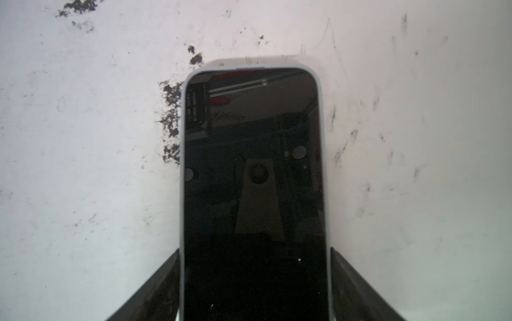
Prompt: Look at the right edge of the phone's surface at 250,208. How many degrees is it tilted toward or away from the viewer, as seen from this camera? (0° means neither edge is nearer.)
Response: 2° toward the viewer

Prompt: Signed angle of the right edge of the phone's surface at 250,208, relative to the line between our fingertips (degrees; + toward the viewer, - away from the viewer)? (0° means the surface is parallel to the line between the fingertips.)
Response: 0

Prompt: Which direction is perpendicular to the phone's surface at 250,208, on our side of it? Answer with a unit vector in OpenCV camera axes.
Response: (-0.01, -0.06, -1.00)

